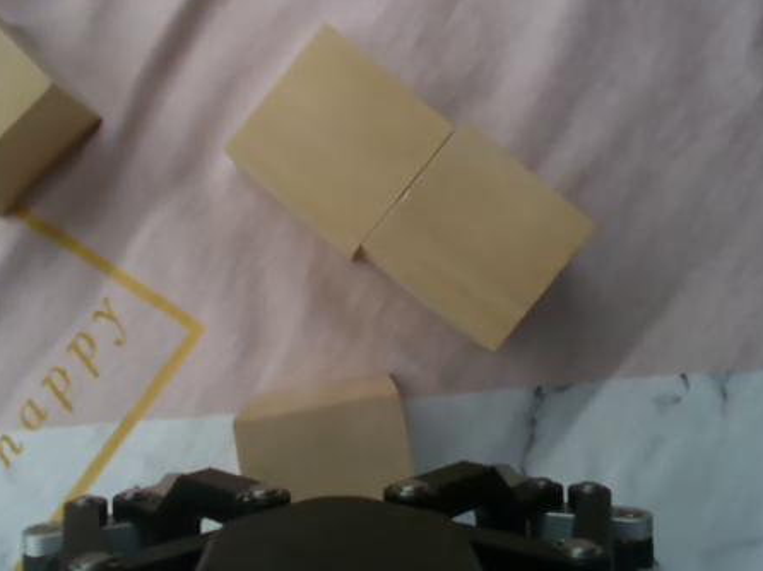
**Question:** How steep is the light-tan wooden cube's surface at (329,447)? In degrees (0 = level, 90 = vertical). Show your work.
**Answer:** Normal (right, down, forward): x=0.05, y=-0.03, z=-1.00
Up: x=0.06, y=-0.01, z=-1.00
Result: 1 degree

